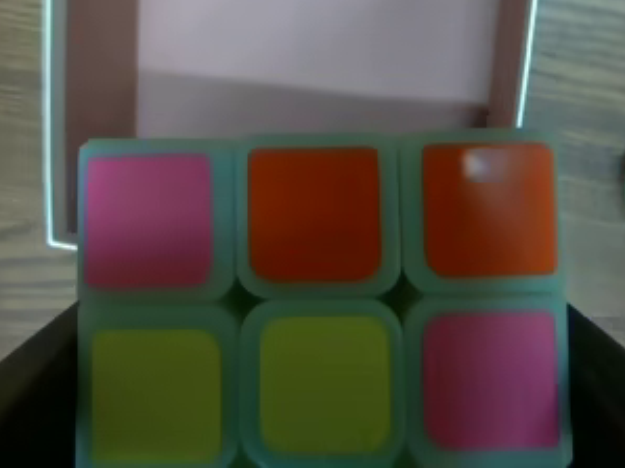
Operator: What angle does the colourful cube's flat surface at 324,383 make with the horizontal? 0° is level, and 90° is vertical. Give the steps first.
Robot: Normal (right, down, forward): [-0.02, 0.11, -0.99]
Up: [-0.15, 0.38, -0.91]
Result: 17°.
